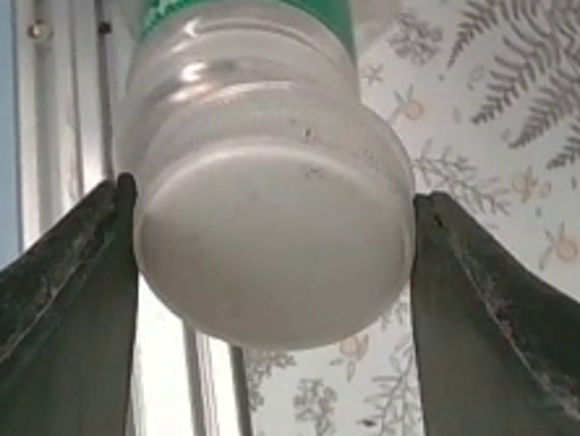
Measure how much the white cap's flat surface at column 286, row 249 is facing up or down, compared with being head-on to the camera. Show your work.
Normal (right, down, forward): (-0.01, 0.59, -0.81)
Result: 38 degrees down.

